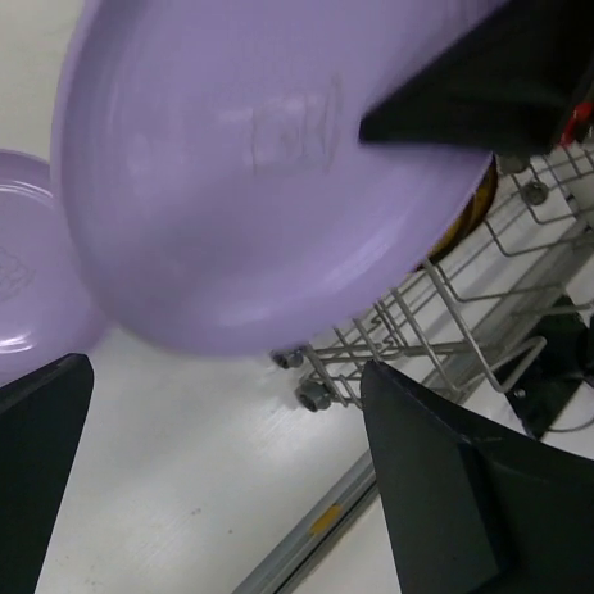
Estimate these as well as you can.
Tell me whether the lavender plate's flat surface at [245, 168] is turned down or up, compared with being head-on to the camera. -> Down.
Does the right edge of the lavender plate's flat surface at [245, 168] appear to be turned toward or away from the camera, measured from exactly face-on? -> Away.
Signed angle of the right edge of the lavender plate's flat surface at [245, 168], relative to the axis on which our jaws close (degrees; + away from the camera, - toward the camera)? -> 30
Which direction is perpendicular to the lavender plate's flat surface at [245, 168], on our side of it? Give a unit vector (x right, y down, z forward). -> (0.57, 0.52, -0.64)
